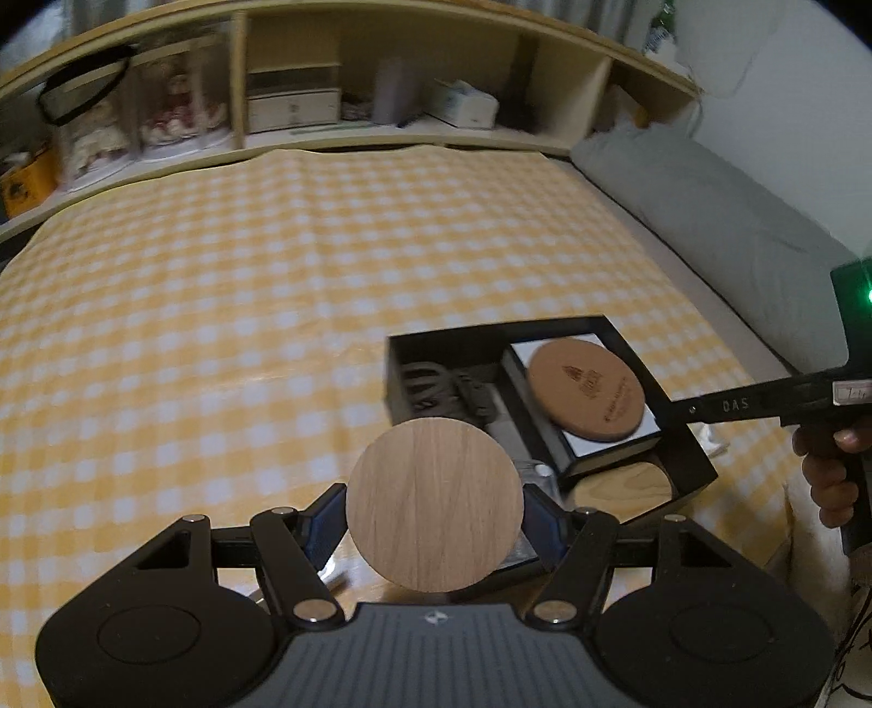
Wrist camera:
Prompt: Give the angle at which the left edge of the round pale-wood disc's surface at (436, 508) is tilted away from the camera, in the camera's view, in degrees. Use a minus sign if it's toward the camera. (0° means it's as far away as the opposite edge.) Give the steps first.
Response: Normal (right, down, forward): x=-0.01, y=-0.49, z=-0.87
Result: 0

